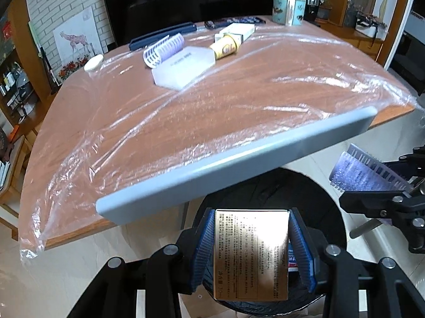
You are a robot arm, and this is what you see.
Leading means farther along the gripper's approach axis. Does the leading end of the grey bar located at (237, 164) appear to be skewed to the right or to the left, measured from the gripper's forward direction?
Right
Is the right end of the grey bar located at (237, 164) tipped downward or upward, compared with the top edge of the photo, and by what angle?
20 degrees up
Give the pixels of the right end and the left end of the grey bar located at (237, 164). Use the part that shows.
(378, 114) and (98, 217)
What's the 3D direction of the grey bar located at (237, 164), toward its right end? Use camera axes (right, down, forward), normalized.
x=0.94, y=-0.34, z=0.07
